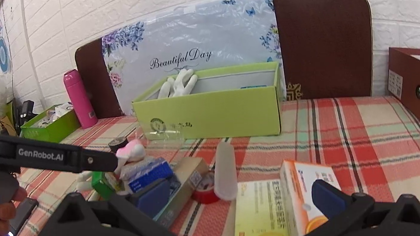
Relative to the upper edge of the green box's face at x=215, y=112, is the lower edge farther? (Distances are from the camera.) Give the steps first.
Normal (right, down, forward): [-0.29, 0.50, -0.81]
Result: Yes.

